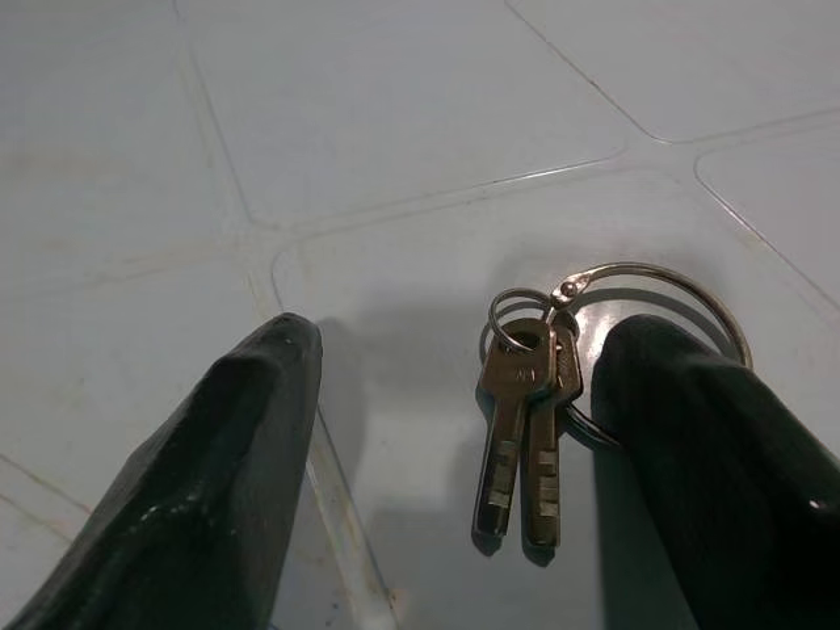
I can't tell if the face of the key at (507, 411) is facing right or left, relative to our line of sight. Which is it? left
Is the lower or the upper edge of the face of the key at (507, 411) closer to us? lower
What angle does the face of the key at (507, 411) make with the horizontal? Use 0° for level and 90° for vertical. 18°
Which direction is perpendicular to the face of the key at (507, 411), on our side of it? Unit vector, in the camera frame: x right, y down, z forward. (-0.31, -0.65, -0.70)
